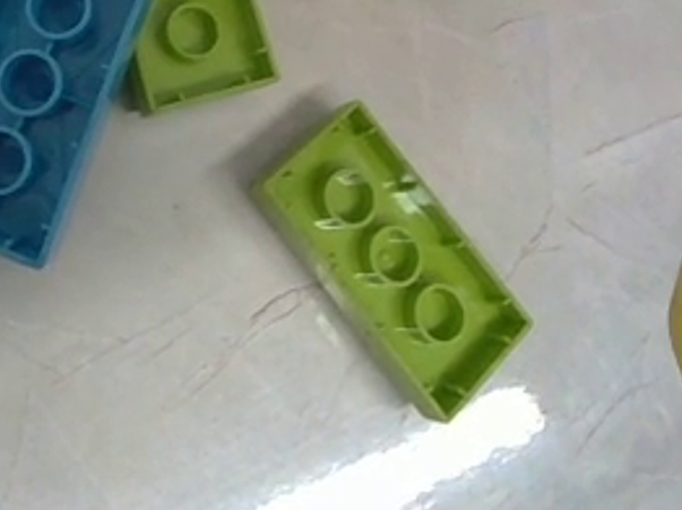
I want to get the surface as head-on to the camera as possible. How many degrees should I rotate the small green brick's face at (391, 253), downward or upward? turn it downward by 2°
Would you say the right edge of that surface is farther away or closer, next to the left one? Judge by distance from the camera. farther away
